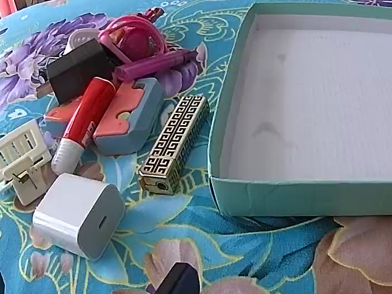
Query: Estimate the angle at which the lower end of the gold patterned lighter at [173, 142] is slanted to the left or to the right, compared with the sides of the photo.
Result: 25 deg to the left
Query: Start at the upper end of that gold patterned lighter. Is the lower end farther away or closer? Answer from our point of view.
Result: Closer
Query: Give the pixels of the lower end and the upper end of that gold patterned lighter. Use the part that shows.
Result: [150, 193] and [198, 93]
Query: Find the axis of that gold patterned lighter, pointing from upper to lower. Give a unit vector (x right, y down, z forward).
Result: [-0.29, 0.69, -0.67]
